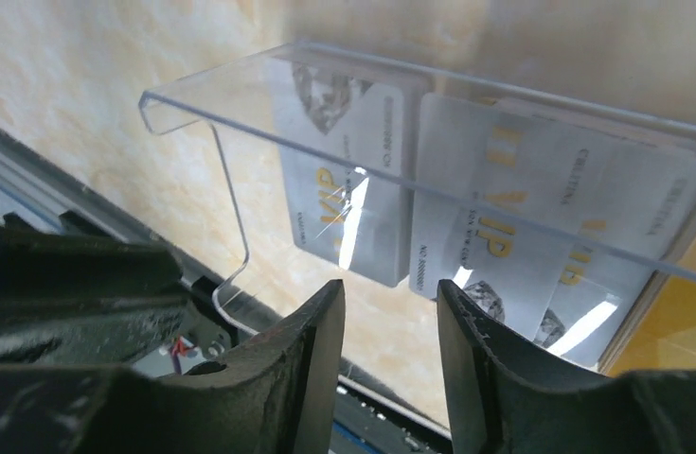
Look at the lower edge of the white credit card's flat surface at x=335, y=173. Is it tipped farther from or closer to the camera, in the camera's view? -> Farther
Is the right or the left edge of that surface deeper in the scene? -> Left
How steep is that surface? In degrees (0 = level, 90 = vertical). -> 0 degrees
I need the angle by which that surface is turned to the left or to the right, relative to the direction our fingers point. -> Left by 29 degrees
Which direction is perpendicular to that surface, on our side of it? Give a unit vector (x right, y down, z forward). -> (-0.55, 0.55, -0.62)
